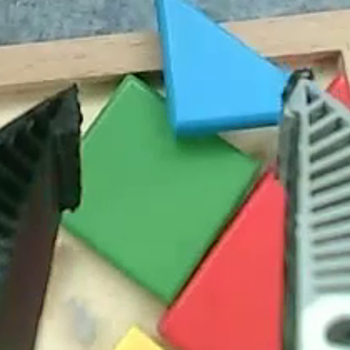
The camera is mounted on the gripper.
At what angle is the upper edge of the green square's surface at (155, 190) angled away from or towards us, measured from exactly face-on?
7° away
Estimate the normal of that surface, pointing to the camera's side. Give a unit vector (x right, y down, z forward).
x=0.05, y=-0.15, z=-0.99
